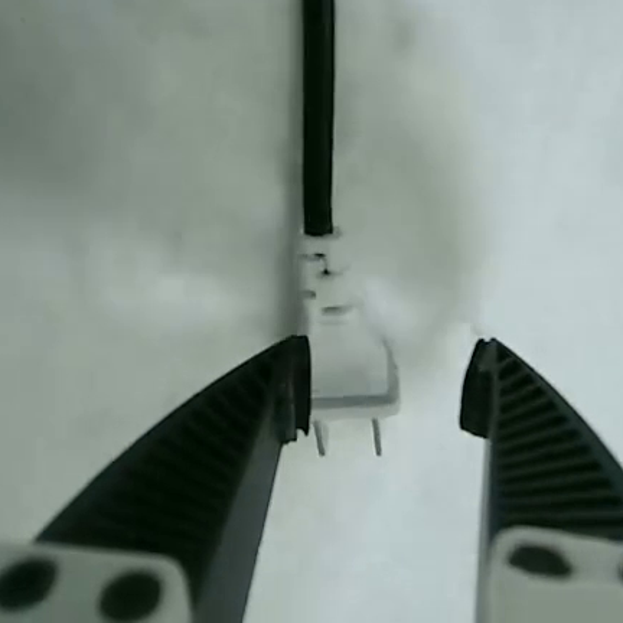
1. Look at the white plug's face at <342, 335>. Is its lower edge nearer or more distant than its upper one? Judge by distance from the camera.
more distant
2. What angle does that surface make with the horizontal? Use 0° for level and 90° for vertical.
1 degree
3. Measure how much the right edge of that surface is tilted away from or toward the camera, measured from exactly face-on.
toward the camera by 4 degrees
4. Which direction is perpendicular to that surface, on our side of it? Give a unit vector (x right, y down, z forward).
x=-0.11, y=0.51, z=-0.85
